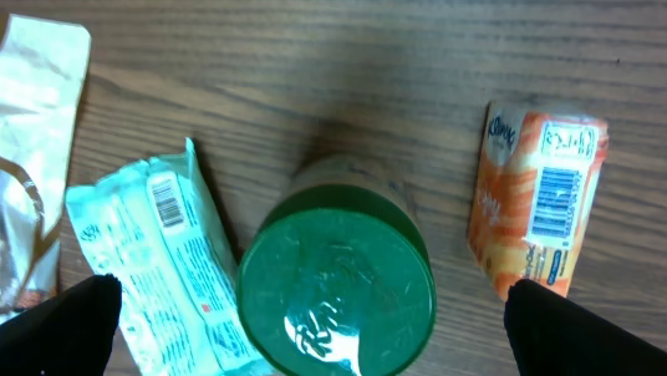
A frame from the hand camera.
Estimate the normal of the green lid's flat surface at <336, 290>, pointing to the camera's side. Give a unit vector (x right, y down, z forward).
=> (-0.01, 0.24, -0.97)
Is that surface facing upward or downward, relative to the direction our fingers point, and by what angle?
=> 16 degrees up
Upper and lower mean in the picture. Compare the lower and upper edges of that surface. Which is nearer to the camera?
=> Upper
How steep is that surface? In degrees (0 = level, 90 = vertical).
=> 6 degrees
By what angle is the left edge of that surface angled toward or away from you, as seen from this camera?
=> 0 degrees
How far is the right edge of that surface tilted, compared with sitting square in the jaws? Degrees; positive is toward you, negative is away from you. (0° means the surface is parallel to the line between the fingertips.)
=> 3
